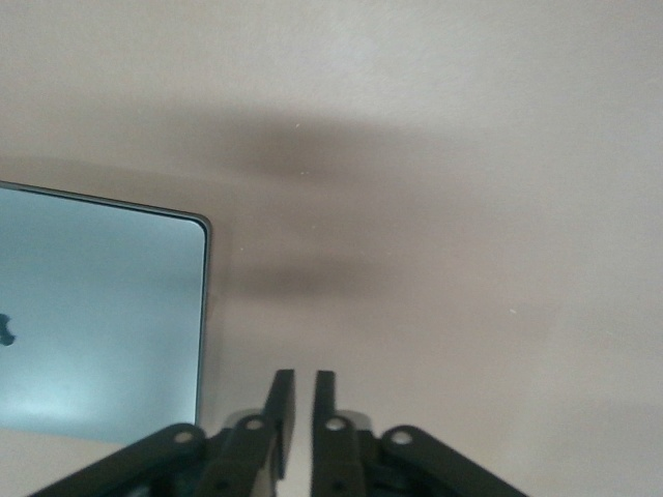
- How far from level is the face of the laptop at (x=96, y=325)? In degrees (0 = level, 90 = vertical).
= 1°
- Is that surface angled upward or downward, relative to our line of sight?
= Downward
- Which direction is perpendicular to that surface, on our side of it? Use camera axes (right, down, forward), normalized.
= [-0.02, 0.34, -0.94]
